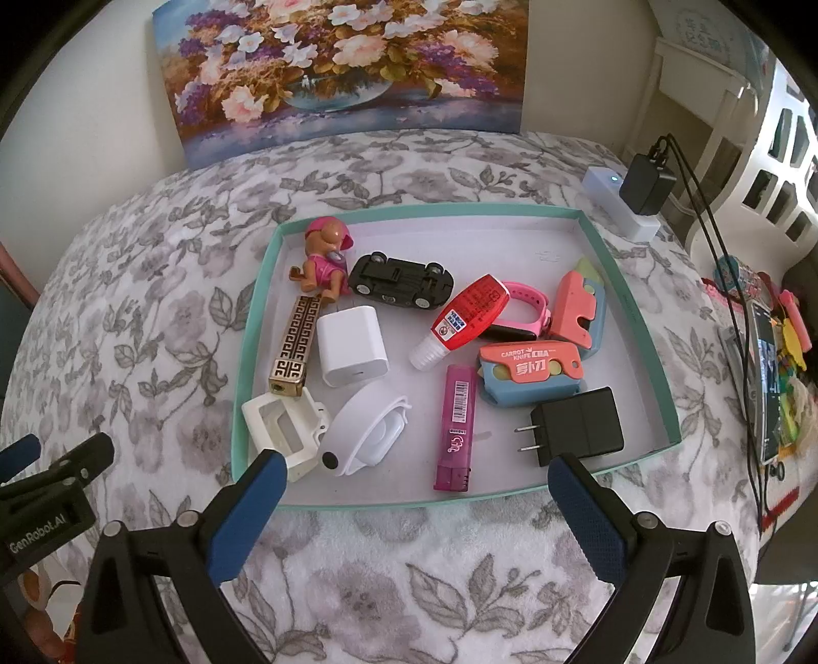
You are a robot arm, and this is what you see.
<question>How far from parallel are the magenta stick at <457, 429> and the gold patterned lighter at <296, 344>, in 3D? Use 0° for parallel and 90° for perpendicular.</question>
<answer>18 degrees.</answer>
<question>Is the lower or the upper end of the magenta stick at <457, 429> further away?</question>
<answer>The upper end.</answer>
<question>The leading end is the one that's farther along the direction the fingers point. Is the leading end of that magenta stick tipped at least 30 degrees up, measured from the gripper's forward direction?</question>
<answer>Yes.</answer>
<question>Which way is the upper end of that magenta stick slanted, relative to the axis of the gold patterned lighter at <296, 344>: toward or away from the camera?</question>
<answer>Toward the camera.</answer>
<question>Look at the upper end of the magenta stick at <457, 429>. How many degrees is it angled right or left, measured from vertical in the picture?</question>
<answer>4 degrees right.</answer>
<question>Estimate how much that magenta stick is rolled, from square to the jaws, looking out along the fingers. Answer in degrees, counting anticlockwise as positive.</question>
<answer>-7</answer>
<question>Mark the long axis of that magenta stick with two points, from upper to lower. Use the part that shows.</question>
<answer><460, 365> and <452, 492></answer>
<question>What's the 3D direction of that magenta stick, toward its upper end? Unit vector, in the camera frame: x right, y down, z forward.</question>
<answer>(0.10, -0.87, 0.48)</answer>
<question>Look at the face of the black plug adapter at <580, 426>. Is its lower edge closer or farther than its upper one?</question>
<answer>Closer.</answer>
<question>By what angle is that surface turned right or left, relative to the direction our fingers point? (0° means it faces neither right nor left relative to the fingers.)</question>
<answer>11 degrees left.</answer>
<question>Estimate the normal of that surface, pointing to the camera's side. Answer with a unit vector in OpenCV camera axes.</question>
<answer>(-0.16, -0.47, -0.87)</answer>
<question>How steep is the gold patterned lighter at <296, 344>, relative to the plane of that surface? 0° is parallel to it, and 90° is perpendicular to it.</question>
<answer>16 degrees.</answer>
